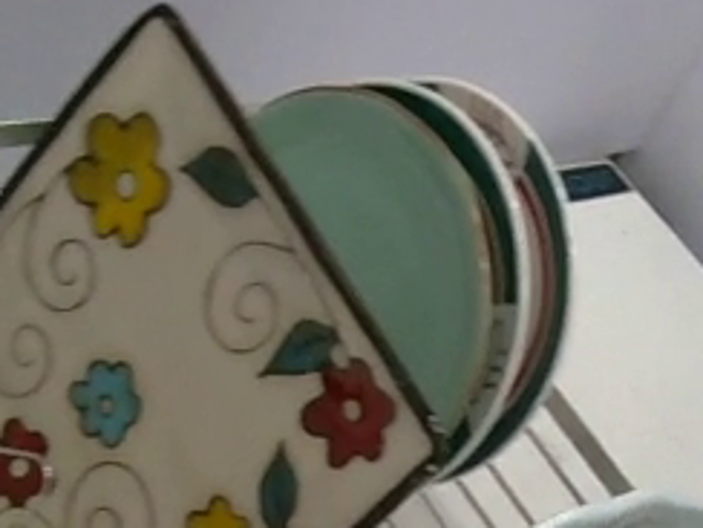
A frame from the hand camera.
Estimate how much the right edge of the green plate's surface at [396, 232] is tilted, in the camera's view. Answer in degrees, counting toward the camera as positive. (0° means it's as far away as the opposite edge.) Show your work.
Normal (right, down, forward): (-0.60, -0.10, -0.80)
Result: 35
